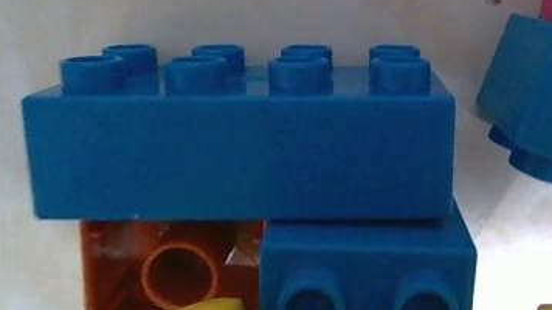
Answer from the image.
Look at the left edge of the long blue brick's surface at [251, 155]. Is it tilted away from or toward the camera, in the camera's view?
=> Away.
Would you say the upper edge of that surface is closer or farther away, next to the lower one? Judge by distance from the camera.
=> Closer.
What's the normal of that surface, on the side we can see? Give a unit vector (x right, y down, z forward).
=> [-0.14, 0.28, -0.95]
